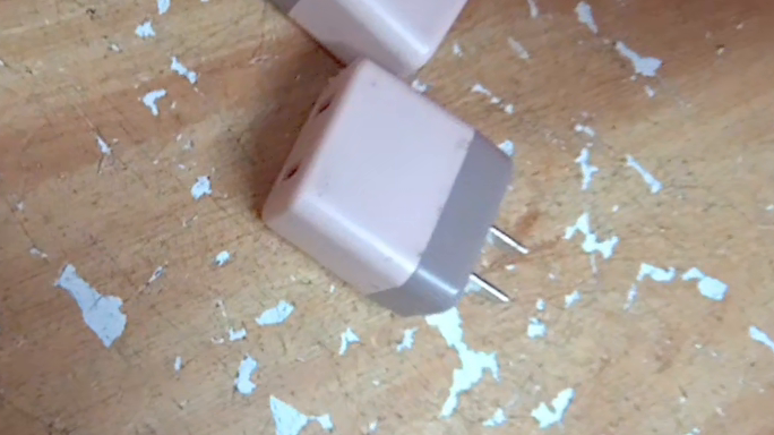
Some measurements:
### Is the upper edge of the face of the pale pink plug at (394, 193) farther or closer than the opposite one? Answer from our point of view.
Farther

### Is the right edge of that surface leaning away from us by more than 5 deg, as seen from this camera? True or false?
True

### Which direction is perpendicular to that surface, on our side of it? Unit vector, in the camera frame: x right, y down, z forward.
(0.45, -0.15, -0.88)

